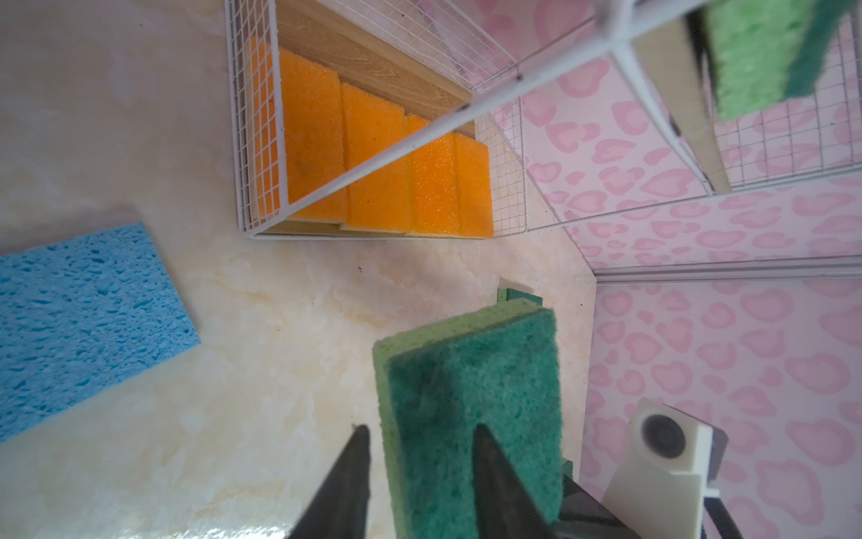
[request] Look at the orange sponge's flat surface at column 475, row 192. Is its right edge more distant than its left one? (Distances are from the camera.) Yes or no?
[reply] Yes.
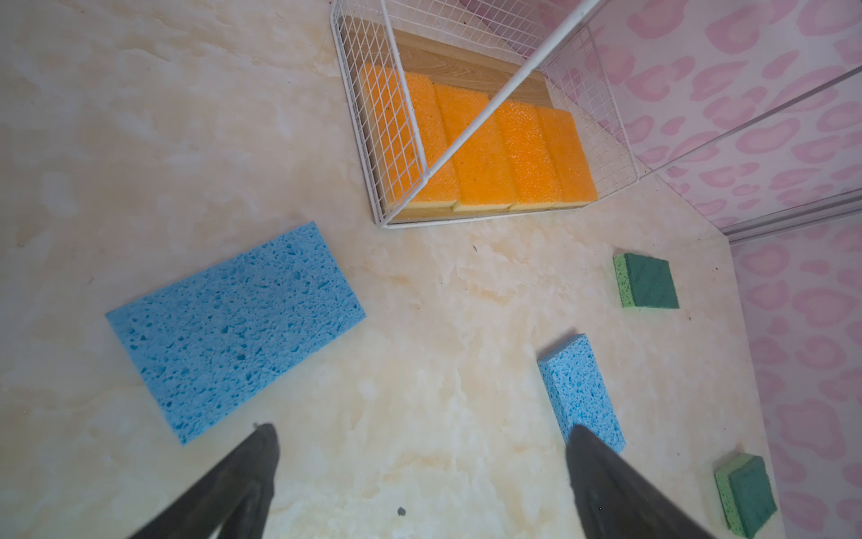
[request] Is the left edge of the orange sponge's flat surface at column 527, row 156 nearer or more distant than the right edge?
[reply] Nearer.
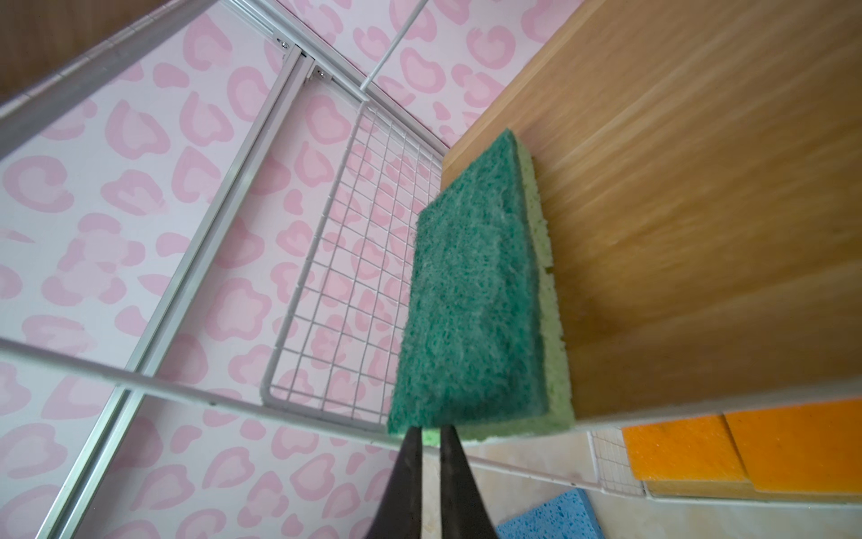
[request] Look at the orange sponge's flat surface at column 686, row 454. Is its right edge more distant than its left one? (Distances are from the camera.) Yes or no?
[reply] No.
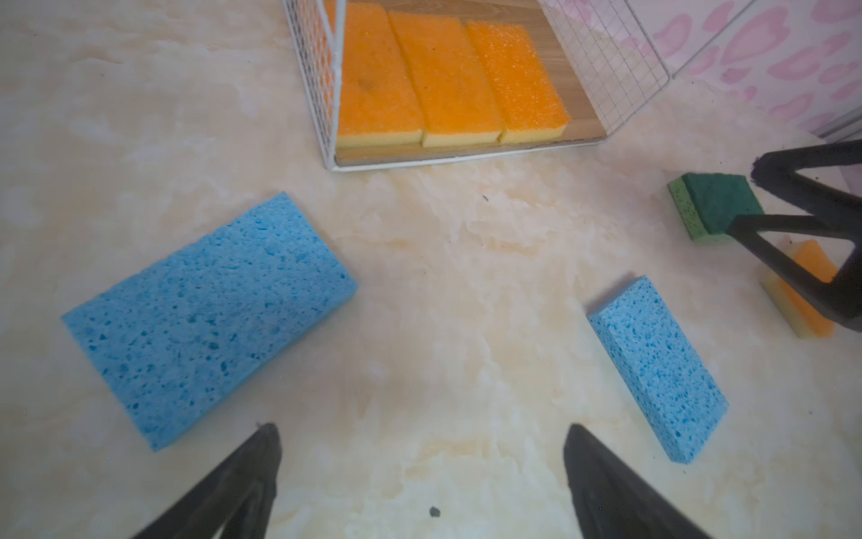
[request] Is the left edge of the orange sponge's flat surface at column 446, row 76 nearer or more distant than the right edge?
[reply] Nearer.
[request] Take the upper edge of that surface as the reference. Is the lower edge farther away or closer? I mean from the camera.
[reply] Closer.
